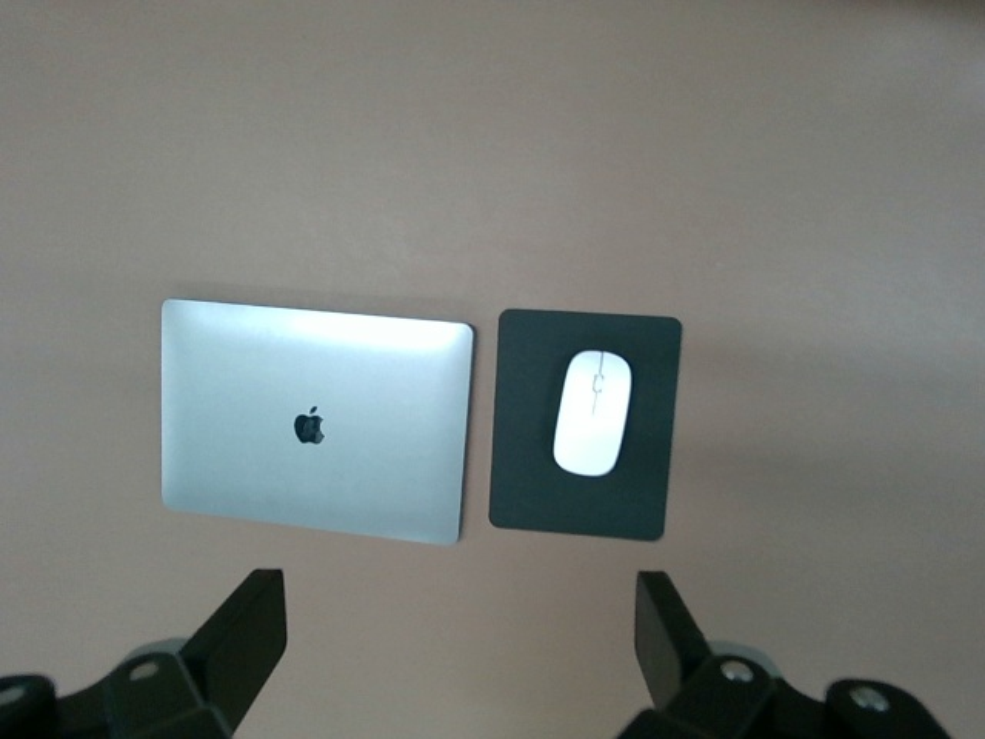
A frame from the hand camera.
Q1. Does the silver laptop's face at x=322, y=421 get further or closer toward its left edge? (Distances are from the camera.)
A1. further

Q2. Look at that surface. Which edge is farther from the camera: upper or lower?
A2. lower

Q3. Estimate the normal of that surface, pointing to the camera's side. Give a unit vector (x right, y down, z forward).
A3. [-0.13, 0.13, -0.98]

